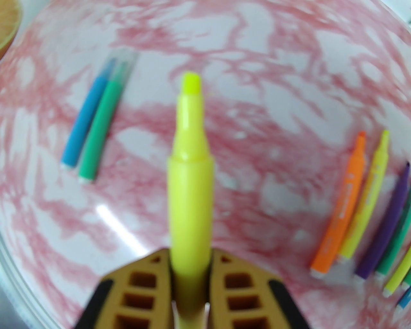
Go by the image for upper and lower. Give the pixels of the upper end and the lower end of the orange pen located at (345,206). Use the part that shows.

(361,131) and (314,276)

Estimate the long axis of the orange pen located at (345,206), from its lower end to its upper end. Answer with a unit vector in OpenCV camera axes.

[0.39, -0.92, 0.09]

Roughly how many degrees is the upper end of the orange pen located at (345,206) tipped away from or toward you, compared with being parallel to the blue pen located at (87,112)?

Away by 3°

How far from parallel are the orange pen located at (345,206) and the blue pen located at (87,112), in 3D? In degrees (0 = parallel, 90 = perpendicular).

5°

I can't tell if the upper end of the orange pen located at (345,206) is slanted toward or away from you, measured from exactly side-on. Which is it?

Away

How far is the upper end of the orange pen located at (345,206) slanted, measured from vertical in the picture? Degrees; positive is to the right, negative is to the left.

18

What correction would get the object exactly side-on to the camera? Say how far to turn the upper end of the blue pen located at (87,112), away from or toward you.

Turn it toward me by 8°

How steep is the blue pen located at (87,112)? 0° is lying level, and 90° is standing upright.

0°

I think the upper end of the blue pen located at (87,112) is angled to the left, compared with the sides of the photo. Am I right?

No

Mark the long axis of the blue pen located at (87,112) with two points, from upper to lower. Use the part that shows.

(113,57) and (67,168)

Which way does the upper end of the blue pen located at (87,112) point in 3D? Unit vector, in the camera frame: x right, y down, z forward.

[0.31, -0.95, 0.09]

